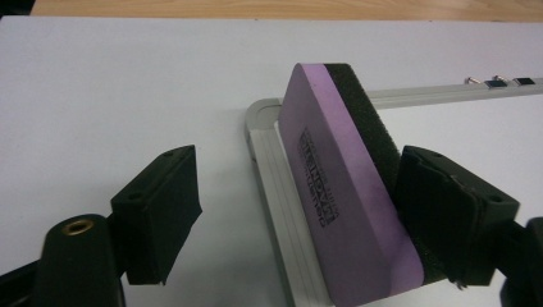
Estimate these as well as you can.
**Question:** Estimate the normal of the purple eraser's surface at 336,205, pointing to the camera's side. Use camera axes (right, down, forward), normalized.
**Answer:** [-0.95, 0.07, -0.31]

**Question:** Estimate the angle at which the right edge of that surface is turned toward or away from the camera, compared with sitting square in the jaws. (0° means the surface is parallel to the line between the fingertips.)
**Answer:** Toward by 71°.

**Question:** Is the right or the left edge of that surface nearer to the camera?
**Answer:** Right.

